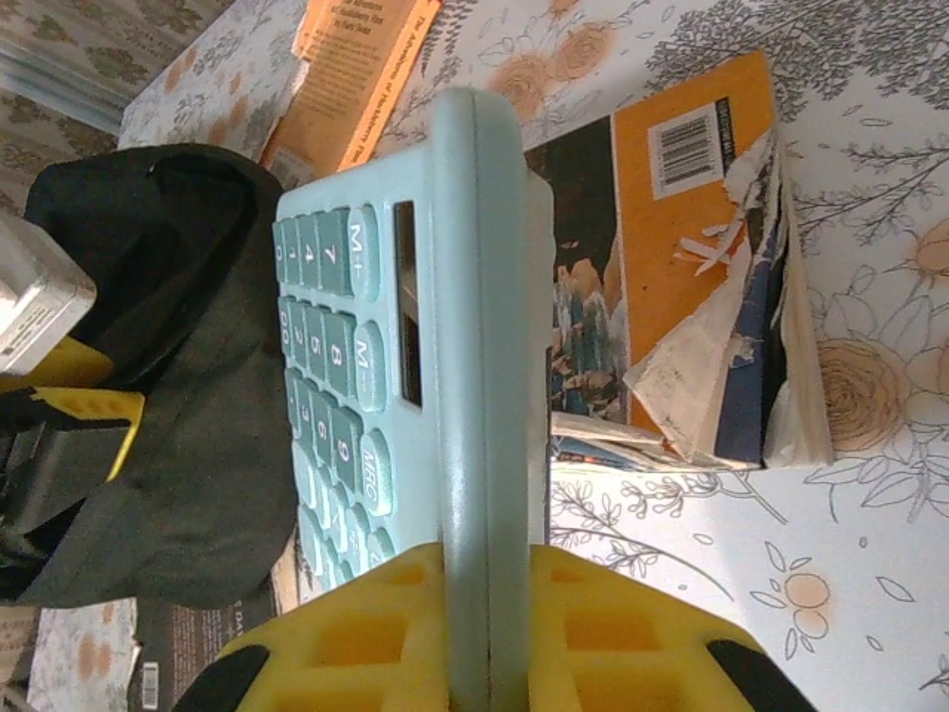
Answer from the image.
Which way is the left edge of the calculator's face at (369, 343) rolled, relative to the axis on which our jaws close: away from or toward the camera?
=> away
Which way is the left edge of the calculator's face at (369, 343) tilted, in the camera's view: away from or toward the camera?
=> away
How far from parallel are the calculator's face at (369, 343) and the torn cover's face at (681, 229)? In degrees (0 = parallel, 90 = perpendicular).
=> 27 degrees
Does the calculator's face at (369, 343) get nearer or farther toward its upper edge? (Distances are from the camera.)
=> nearer
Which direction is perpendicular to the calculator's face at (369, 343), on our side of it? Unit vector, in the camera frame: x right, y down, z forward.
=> x=-0.87, y=0.11, z=-0.48
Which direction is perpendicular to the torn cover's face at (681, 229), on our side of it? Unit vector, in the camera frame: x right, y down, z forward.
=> x=-0.65, y=-0.22, z=-0.72
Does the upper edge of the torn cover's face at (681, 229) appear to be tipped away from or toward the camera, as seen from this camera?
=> away
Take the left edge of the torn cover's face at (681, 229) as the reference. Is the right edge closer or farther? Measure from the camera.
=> closer
